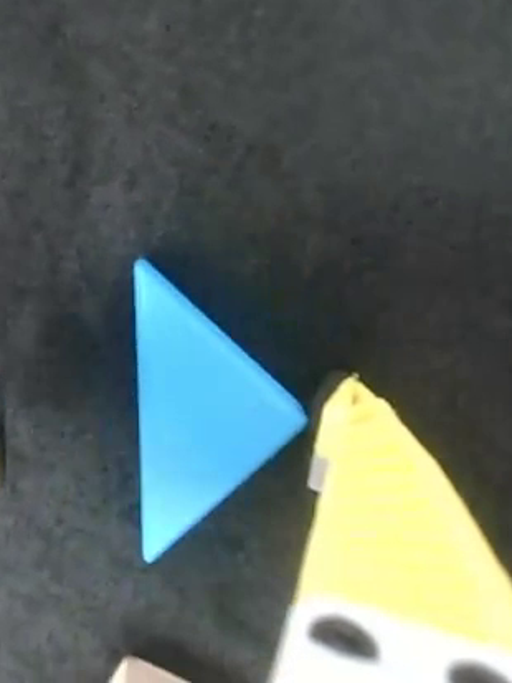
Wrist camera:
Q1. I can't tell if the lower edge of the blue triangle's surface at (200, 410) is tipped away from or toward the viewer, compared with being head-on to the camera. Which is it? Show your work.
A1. Normal (right, down, forward): (0.02, 0.21, -0.98)
Result: away

